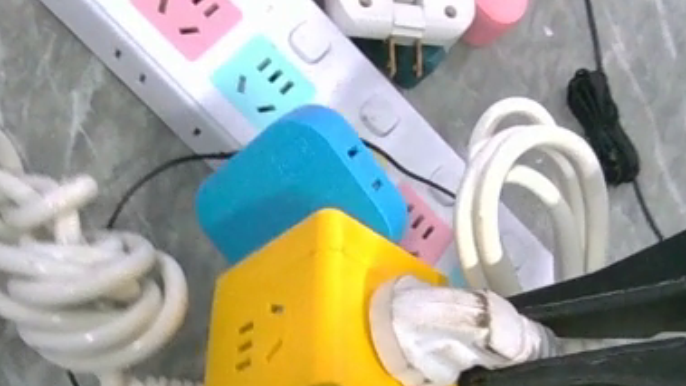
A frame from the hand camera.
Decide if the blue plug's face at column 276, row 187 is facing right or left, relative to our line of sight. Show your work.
Normal (right, down, forward): x=-0.37, y=0.30, z=-0.88
Result: Left.
